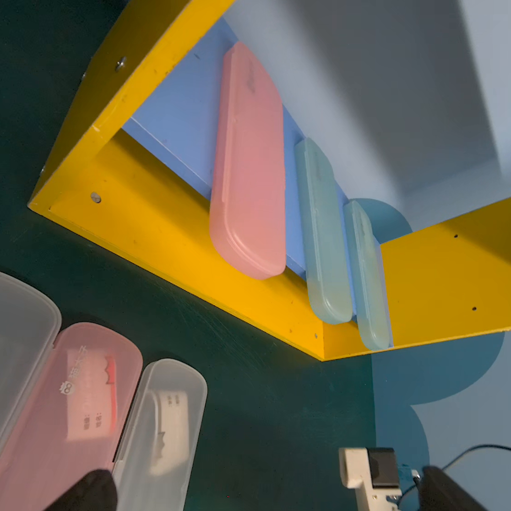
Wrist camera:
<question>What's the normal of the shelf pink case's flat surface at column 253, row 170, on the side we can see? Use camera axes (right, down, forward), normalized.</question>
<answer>[0.77, -0.28, -0.57]</answer>
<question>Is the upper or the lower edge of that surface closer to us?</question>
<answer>Lower.</answer>
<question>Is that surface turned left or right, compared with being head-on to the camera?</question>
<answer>Right.</answer>
